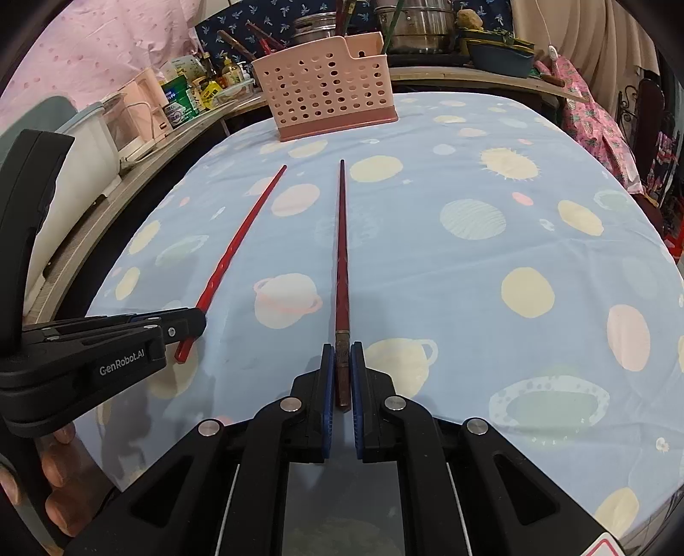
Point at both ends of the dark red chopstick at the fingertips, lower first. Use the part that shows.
[343, 411] and [341, 160]
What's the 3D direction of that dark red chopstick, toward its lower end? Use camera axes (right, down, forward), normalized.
x=0.00, y=0.75, z=-0.66
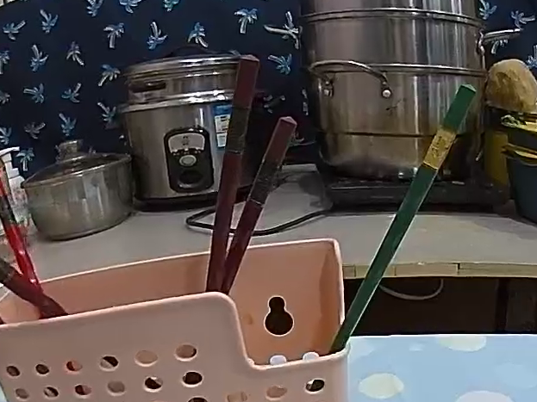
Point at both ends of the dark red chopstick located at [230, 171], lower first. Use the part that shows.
[212, 290] and [251, 55]
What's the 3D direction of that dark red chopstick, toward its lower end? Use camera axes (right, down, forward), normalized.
x=-0.18, y=0.91, z=0.37
